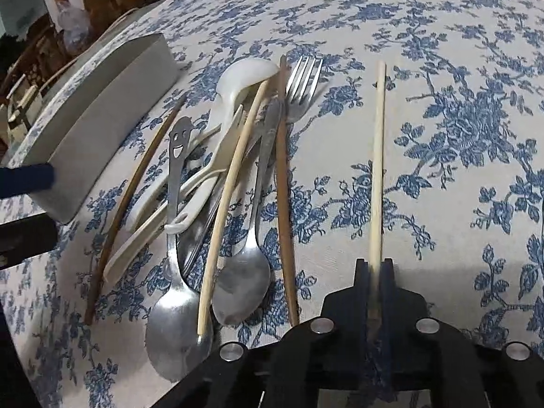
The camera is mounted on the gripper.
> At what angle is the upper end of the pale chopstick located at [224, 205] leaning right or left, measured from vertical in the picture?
14° right.
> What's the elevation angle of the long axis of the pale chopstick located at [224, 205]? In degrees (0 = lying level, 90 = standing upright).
0°.
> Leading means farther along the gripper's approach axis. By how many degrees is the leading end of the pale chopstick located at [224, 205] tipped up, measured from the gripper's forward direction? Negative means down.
43
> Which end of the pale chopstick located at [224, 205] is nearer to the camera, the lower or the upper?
The lower end.
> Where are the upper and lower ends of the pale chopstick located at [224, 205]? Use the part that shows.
[266, 78] and [201, 335]
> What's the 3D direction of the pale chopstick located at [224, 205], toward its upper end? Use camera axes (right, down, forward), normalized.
x=0.16, y=-0.86, z=0.49
